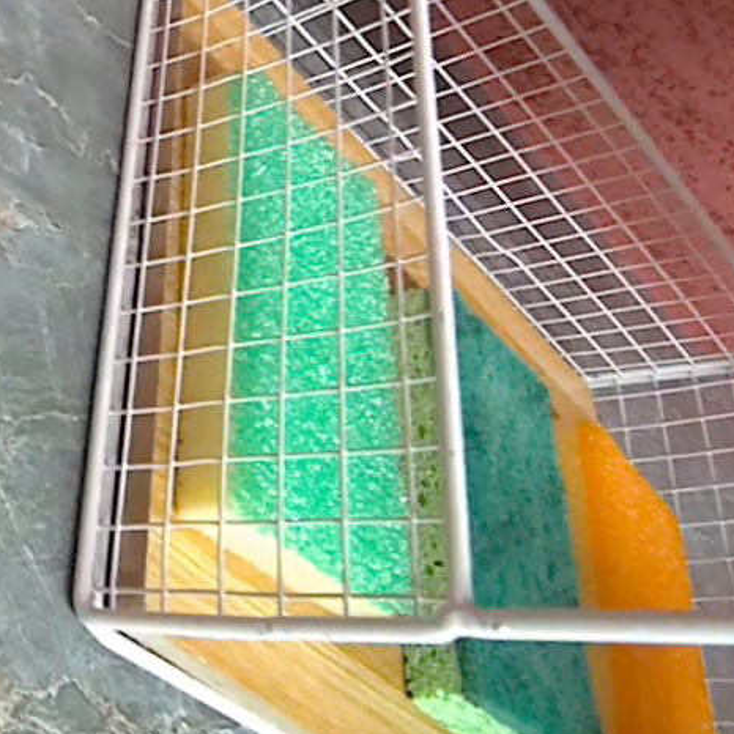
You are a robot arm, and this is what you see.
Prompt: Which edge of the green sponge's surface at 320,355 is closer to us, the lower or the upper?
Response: lower

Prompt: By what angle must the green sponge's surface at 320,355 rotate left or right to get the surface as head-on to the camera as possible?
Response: turn it left by 62°

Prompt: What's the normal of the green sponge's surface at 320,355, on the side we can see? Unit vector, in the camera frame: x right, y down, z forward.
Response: x=0.88, y=-0.21, z=-0.44

